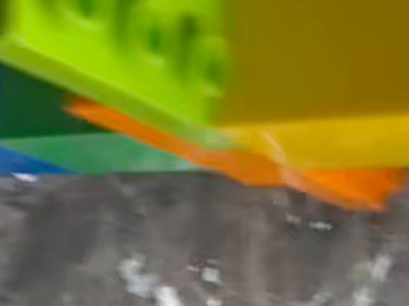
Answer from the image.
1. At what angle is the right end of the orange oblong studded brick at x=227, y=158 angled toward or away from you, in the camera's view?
39° away
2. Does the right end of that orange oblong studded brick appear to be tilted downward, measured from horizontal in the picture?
yes
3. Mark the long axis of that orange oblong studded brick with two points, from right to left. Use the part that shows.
x=397, y=207 and x=64, y=111
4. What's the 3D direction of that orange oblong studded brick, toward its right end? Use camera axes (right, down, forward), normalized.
(0.78, 0.22, 0.59)
